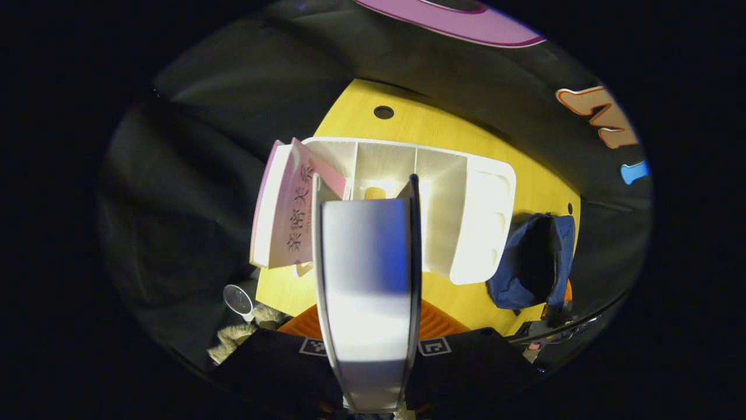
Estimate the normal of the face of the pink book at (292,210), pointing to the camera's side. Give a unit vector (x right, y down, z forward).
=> (0.97, 0.11, -0.23)
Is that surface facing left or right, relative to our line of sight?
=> Right
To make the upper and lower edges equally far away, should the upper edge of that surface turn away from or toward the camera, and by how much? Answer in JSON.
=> {"turn": "away", "degrees": 10}
